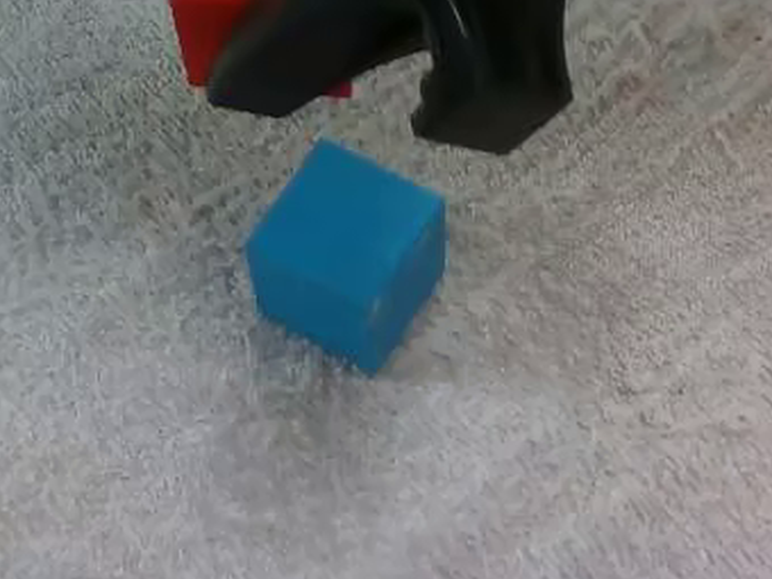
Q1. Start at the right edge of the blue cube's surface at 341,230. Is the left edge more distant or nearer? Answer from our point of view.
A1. more distant

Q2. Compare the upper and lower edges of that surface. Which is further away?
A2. upper

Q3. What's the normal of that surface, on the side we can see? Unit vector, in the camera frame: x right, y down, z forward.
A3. [-0.11, -0.35, -0.93]

